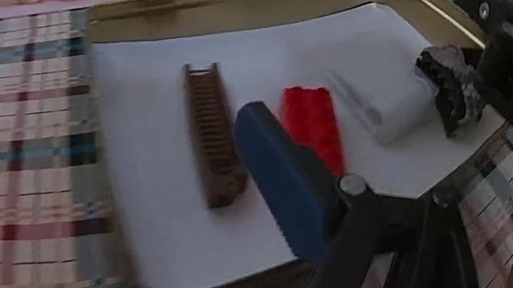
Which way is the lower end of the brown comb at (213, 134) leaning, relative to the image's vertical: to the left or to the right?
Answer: Right
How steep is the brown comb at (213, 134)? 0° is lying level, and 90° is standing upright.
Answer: 2°
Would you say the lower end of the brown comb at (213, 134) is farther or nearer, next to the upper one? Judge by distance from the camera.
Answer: Nearer
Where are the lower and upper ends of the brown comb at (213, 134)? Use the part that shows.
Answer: (226, 207) and (198, 61)
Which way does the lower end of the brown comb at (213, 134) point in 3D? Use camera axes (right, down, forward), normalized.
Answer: [0.24, 0.76, -0.61]
